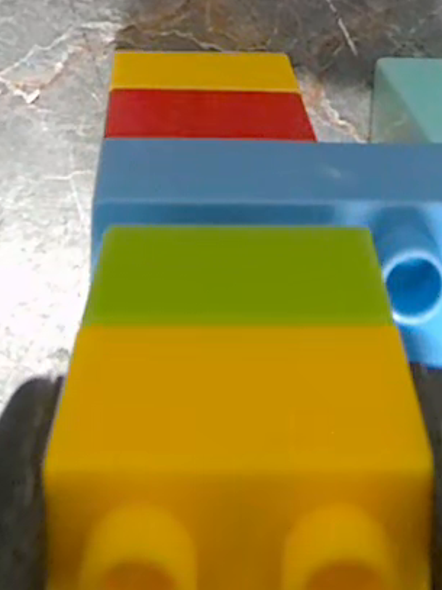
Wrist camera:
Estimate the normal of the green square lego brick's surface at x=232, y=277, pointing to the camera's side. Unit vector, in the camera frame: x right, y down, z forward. [0.02, -0.83, -0.55]
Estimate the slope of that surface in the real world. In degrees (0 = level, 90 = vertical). 86°.
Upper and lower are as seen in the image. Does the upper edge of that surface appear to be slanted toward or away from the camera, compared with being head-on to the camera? Away from the camera.
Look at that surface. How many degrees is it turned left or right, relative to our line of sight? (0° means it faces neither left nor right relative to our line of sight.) Right by 3°.
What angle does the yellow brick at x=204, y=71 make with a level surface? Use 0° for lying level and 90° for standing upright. 2°.
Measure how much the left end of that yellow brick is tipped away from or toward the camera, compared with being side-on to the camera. Toward the camera by 5°.
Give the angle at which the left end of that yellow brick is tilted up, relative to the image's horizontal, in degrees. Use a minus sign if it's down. 1
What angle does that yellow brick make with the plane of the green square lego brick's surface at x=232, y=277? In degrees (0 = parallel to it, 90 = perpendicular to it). 2°.
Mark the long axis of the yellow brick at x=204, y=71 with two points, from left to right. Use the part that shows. x=112, y=69 and x=296, y=73
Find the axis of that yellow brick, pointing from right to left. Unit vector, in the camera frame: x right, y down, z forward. [-0.99, 0.01, -0.11]
